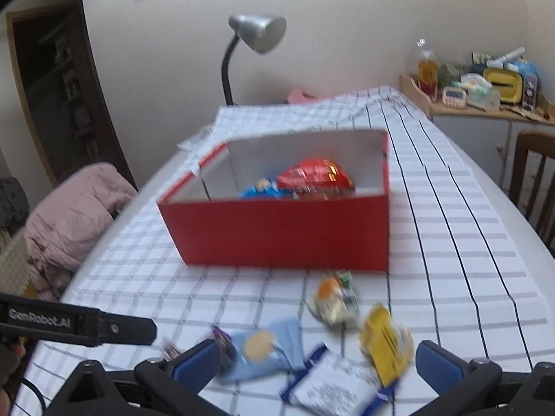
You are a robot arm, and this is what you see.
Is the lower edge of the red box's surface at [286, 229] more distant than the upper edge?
yes

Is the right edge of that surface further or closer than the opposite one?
closer

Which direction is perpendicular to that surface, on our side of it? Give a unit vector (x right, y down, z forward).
x=-0.28, y=0.60, z=-0.75

